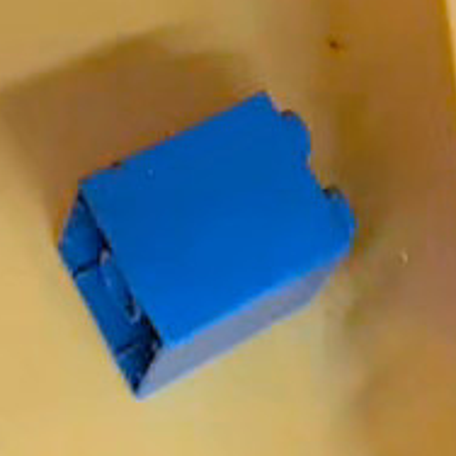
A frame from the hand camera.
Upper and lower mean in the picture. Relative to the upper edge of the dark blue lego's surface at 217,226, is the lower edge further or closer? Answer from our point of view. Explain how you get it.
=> Normal (right, down, forward): [0.19, -0.34, -0.92]
Result: closer
